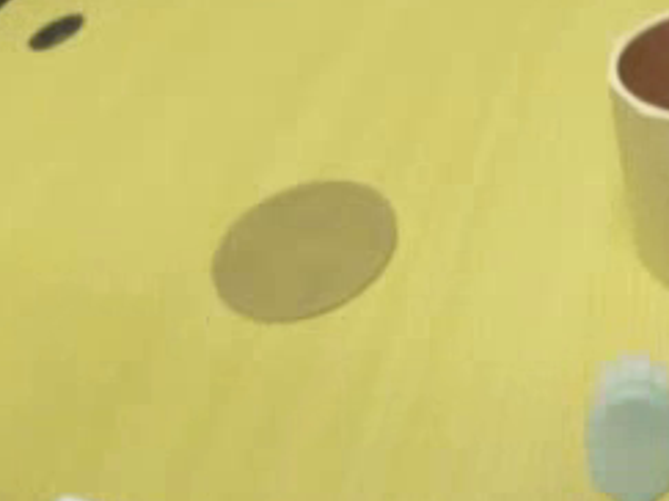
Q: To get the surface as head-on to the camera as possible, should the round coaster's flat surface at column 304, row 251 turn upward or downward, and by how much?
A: Turn it 46 degrees down
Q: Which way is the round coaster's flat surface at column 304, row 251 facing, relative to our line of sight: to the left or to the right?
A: Left
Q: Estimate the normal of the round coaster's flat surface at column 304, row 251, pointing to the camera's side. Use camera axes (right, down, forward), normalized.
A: x=-0.33, y=-0.67, z=-0.66
